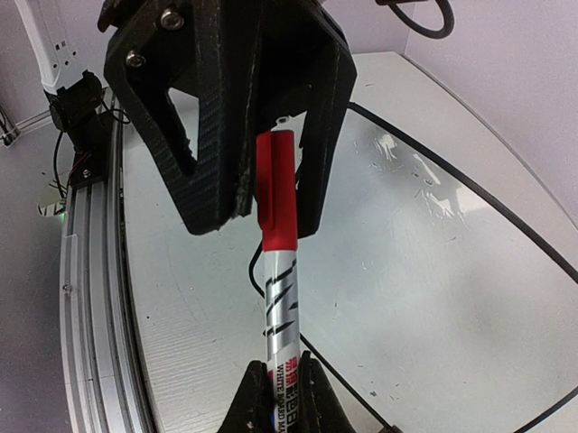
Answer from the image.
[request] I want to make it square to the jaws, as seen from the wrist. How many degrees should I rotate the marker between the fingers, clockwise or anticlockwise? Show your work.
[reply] Ends: upper (276, 131); lower (286, 432)
Axis, lower to upper (right, down, forward): [-0.04, -0.98, 0.22]
Fingers: [-0.02, -0.44, 0.90]
Result: Turn it 2° clockwise.
